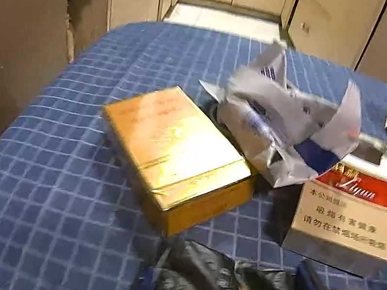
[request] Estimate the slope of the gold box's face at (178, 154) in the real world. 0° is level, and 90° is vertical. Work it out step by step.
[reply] Normal (right, down, forward): x=0.10, y=-0.73, z=-0.68
Up: x=0.13, y=-0.73, z=-0.67
Result: 2°
